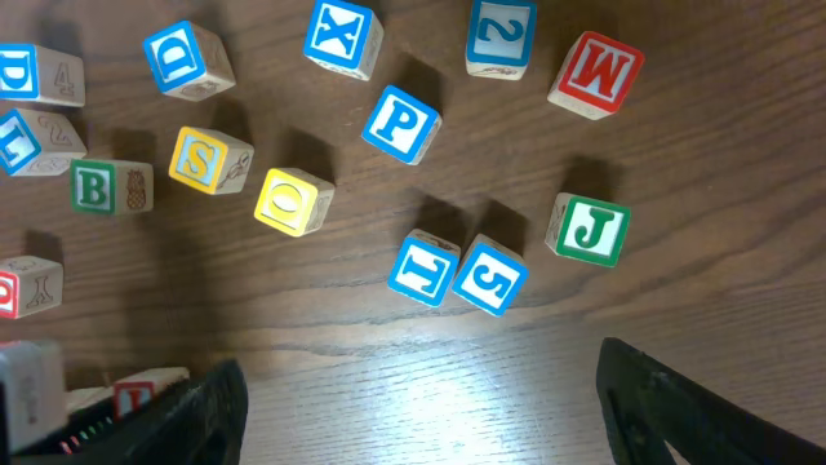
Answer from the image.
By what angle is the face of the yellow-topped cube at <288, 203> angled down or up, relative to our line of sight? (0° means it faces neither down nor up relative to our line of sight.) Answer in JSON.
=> {"direction": "down", "degrees": 6}
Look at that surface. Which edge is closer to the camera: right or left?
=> the right edge
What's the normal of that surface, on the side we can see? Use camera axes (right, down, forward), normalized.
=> [-0.14, 0.16, -0.98]
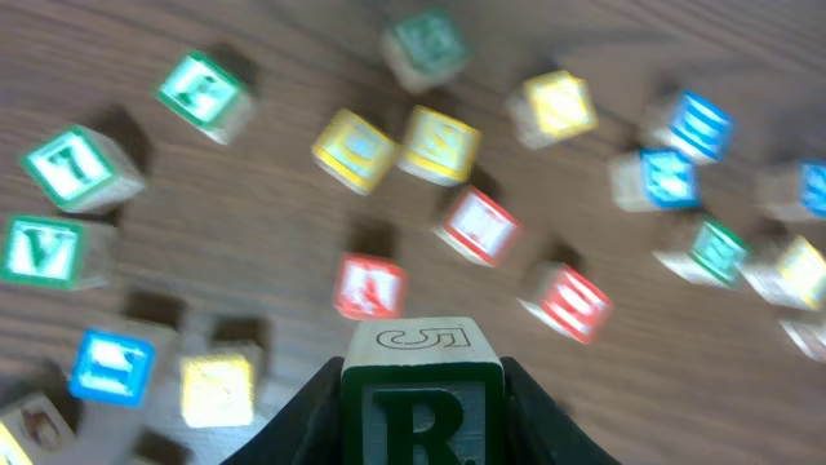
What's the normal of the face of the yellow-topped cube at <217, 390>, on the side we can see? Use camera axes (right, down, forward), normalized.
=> [0.18, 0.00, -0.98]
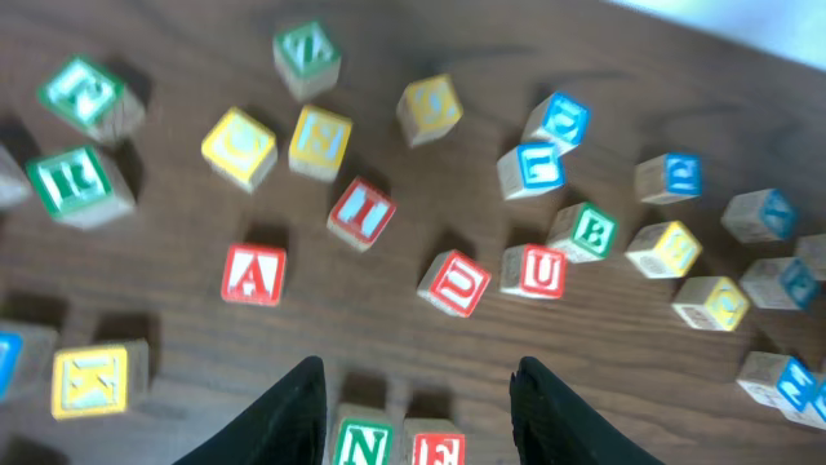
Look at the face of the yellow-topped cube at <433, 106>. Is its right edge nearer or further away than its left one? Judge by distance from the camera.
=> further away
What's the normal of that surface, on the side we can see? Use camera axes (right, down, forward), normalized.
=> [0.23, -0.13, -0.96]
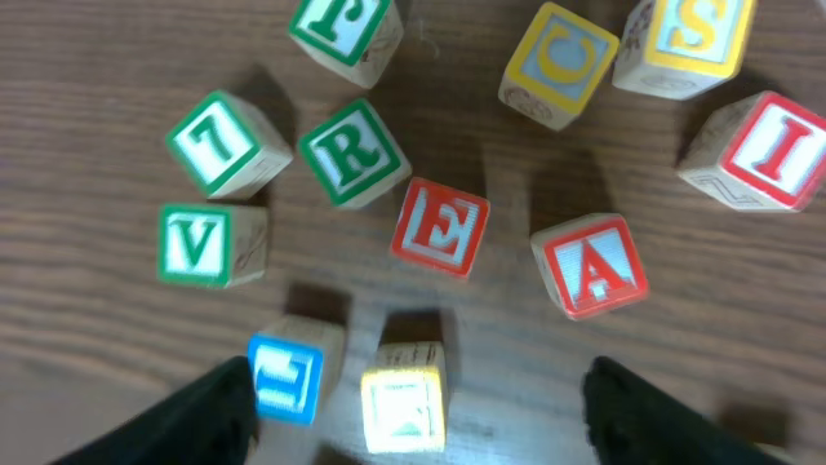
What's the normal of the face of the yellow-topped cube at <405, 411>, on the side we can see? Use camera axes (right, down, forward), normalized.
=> [-0.11, 0.06, -0.99]
